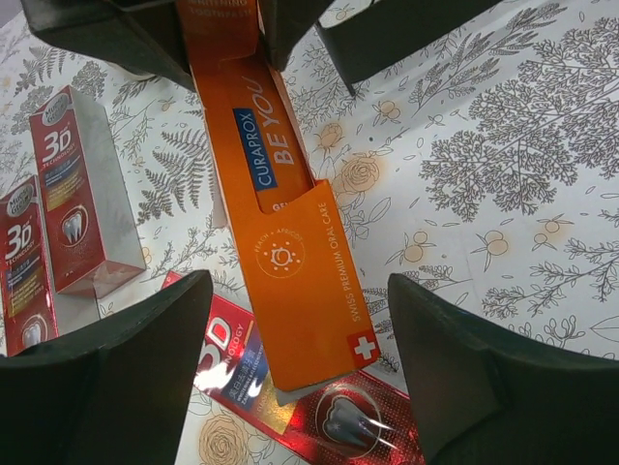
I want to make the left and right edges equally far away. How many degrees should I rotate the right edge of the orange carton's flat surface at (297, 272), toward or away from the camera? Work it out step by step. Normal (right, down, forward): [0.04, -0.17, -0.98]
Result: 0 degrees
